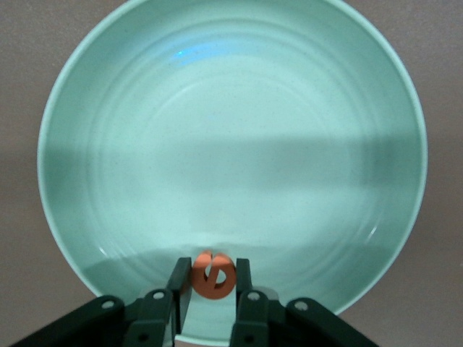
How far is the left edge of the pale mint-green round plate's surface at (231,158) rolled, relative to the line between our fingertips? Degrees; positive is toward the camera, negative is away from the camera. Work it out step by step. Normal (right, down, forward): x=0.04, y=0.26, z=-0.96
Line between the fingertips: x=1.00, y=-0.01, z=0.00
Result: 2
